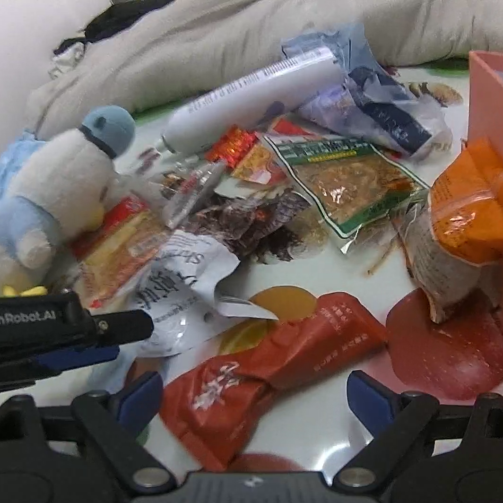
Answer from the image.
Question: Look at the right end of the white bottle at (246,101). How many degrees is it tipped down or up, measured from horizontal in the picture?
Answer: 25 degrees up

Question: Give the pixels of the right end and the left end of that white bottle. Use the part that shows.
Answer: (339,62) and (156,149)

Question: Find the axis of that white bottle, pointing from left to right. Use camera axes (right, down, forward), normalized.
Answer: x=0.89, y=-0.40, z=-0.20

